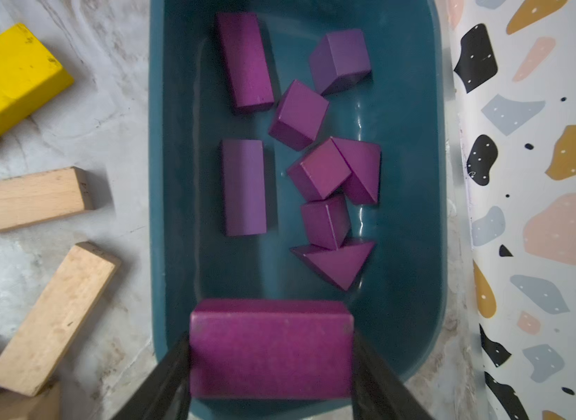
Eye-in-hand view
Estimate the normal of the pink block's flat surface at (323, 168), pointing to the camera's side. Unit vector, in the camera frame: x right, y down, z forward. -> [0.31, 0.01, -0.95]
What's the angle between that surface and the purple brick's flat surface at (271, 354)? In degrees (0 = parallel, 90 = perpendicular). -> 13 degrees
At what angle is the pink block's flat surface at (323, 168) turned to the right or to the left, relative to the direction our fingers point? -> 16 degrees right
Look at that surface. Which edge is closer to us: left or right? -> left
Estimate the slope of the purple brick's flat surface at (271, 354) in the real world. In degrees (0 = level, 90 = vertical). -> 15 degrees
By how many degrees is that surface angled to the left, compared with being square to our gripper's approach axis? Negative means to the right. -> -1
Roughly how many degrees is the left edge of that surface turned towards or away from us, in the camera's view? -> 1 degree towards
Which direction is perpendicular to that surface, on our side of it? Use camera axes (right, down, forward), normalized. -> [0.08, 0.02, -1.00]
